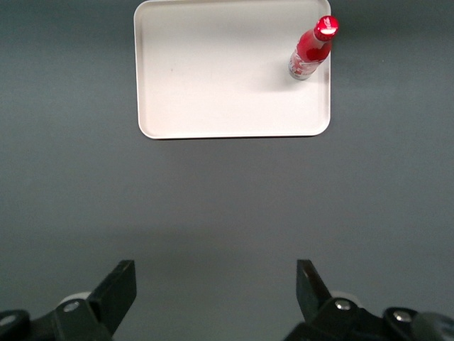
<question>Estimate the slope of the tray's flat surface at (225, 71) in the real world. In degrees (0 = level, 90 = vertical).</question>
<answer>0°</answer>
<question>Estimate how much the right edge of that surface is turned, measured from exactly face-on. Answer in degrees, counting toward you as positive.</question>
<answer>3</answer>
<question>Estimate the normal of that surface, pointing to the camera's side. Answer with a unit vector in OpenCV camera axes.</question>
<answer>x=-0.05, y=0.09, z=-0.99</answer>
